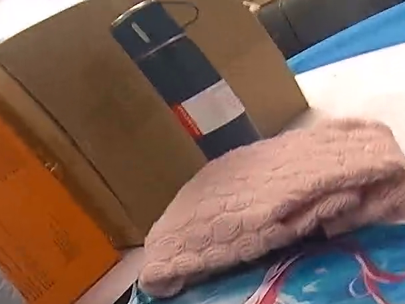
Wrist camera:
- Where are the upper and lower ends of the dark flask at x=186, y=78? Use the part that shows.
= x=125, y=12 and x=241, y=149
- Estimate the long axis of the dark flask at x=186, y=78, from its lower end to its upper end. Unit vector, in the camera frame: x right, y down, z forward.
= (-0.57, -0.81, -0.14)
